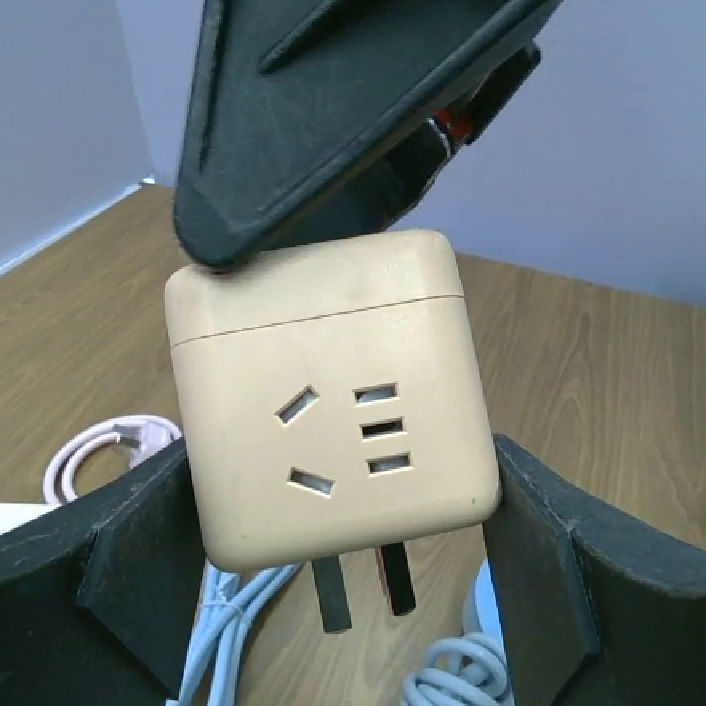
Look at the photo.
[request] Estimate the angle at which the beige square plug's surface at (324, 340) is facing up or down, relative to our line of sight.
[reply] 7 degrees up
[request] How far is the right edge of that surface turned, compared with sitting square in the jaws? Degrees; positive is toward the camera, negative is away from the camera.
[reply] -3
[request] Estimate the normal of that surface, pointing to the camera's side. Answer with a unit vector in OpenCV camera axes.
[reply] (0.02, -0.11, -0.99)
